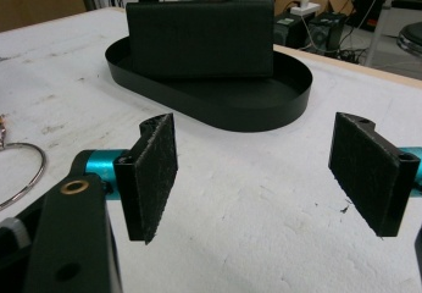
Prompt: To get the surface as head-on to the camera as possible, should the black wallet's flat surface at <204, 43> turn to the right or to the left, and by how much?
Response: turn it right by 6 degrees

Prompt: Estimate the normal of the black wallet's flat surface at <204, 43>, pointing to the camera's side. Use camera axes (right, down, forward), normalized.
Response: (-0.09, 0.29, -0.95)

